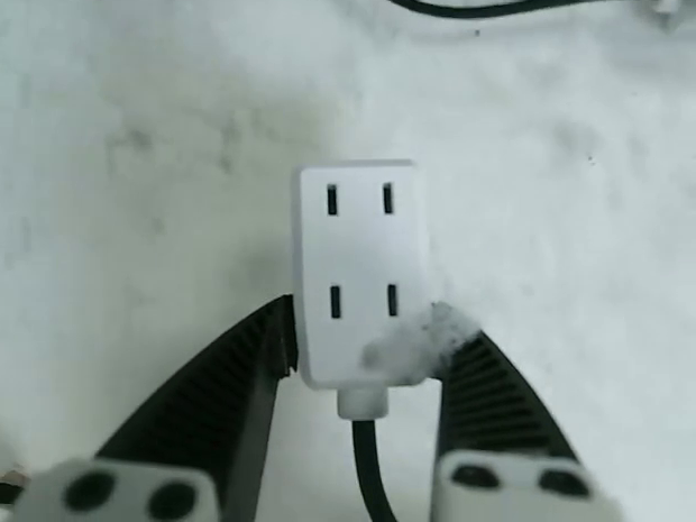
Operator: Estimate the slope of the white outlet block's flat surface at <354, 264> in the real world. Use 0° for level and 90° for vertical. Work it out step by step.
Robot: Normal (right, down, forward): (0.03, -0.07, -1.00)
Up: (-0.16, 0.20, -0.97)
Result: 19°.
